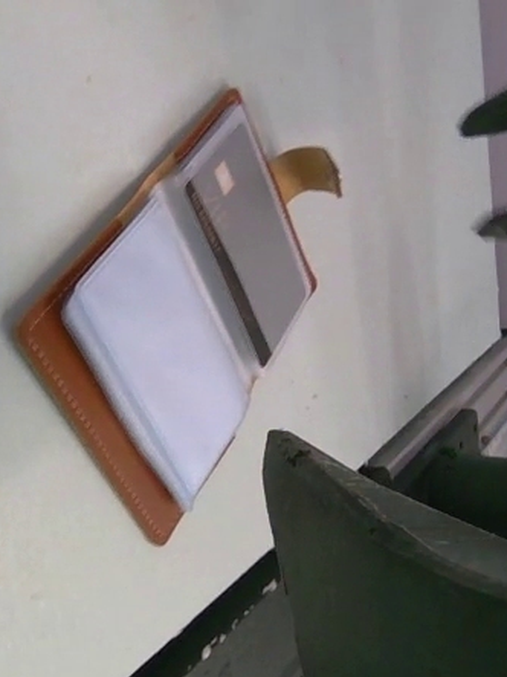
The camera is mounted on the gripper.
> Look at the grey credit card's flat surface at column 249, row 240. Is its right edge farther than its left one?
Yes
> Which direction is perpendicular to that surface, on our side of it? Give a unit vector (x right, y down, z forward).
[0.86, -0.03, -0.50]
